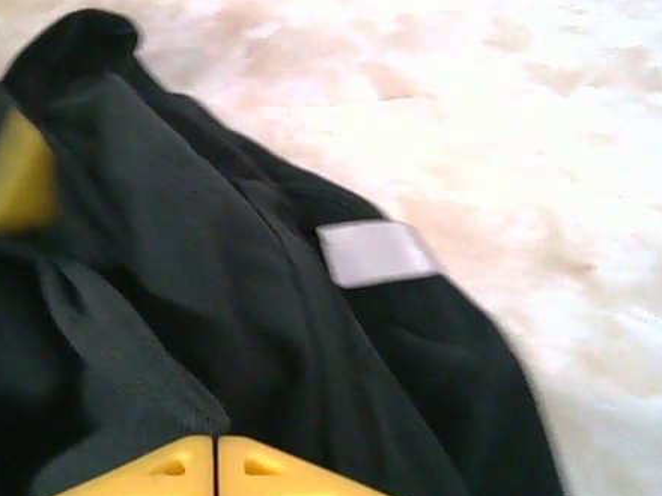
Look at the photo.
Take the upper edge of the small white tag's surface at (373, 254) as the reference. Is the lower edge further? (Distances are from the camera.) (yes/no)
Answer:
No.
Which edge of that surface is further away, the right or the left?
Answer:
The right edge.
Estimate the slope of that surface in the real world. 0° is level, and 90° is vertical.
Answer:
12 degrees.
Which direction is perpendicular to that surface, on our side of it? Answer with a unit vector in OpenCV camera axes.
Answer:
(0.18, -0.67, -0.72)
